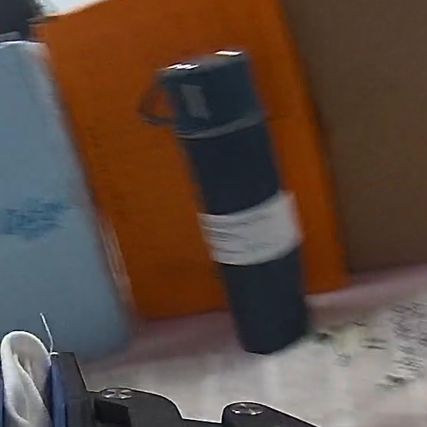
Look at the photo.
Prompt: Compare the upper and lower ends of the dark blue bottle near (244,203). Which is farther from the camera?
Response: the lower end

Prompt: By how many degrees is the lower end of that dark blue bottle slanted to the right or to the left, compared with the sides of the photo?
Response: 15 degrees to the right

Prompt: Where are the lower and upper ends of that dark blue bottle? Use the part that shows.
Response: (279,350) and (199,57)

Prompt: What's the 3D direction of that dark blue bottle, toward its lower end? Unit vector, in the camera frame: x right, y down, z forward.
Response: [0.27, 0.91, 0.33]

